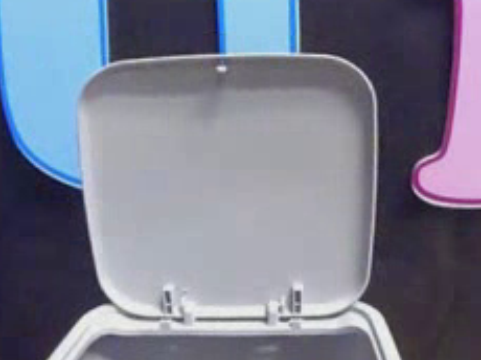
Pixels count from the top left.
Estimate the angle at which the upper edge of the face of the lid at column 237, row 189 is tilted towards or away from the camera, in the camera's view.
Towards by 17°
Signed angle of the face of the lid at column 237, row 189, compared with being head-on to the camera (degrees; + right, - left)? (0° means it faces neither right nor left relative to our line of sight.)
-4
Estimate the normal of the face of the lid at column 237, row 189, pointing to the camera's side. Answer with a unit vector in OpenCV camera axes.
x=-0.07, y=0.28, z=-0.96
